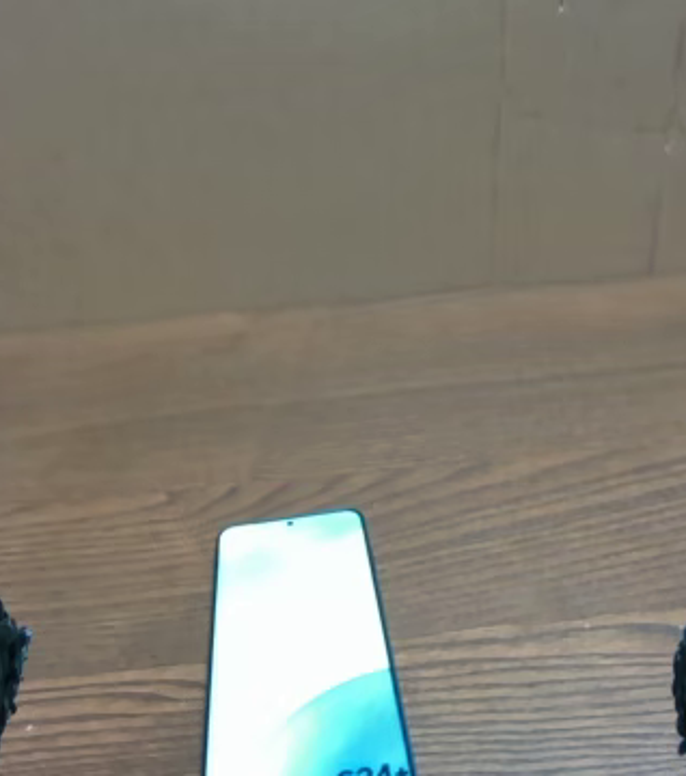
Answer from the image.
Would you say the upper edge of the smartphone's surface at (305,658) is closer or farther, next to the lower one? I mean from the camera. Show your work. Normal (right, down, forward): [-0.09, -0.86, -0.50]
Result: farther
